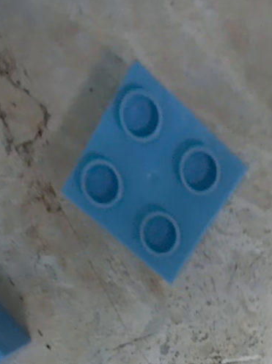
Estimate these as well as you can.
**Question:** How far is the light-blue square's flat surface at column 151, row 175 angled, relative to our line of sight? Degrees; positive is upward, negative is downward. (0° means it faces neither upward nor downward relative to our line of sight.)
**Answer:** 0

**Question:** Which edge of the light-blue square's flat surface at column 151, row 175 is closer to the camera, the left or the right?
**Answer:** The right edge.

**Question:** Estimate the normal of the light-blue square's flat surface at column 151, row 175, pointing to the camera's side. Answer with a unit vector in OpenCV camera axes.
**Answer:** [-0.20, 0.01, -0.98]

